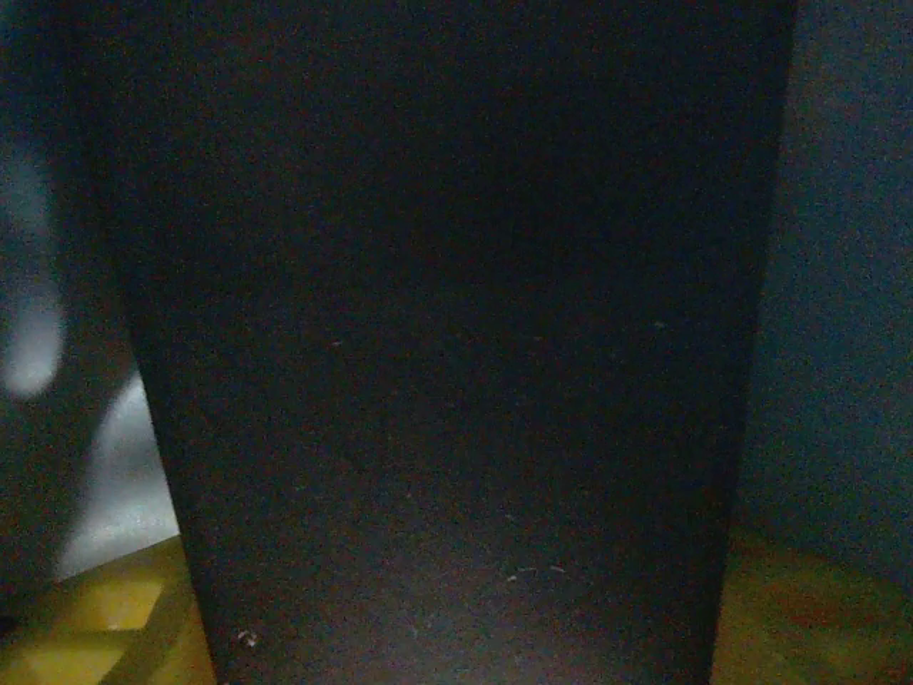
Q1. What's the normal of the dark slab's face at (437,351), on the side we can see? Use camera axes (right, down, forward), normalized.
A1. (0.02, 0.26, -0.96)

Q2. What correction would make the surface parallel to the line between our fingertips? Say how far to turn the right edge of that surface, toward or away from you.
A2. Turn it 2° toward me

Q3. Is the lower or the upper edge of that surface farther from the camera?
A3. The lower edge

